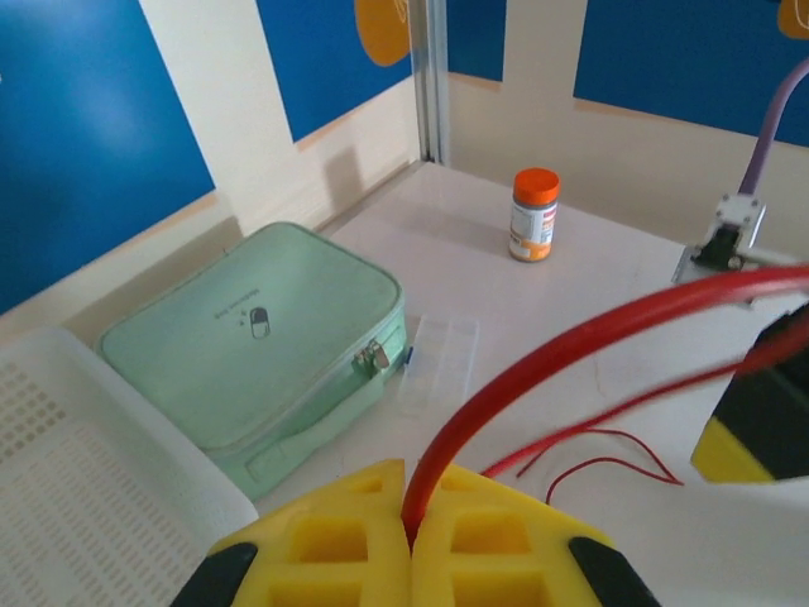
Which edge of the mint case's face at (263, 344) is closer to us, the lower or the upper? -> the lower edge
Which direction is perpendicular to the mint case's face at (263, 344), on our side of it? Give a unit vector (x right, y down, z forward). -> [-0.07, -0.69, -0.72]
